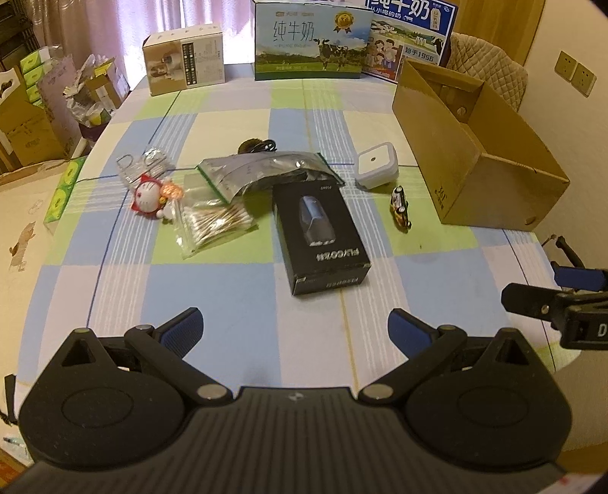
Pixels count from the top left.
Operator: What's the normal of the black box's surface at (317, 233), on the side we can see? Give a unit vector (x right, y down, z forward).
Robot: [0.08, -0.57, -0.82]
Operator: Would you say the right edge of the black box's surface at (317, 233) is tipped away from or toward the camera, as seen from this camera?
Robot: Away.
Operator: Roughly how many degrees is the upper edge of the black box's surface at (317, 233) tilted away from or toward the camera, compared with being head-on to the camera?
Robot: 38 degrees away.
